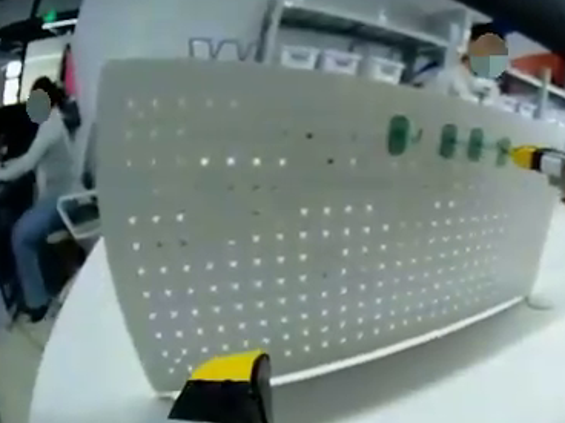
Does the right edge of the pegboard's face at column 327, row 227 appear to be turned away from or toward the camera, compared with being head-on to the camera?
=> away
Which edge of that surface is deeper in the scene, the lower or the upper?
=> lower
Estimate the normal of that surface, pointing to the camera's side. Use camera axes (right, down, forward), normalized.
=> [0.24, 0.30, -0.92]
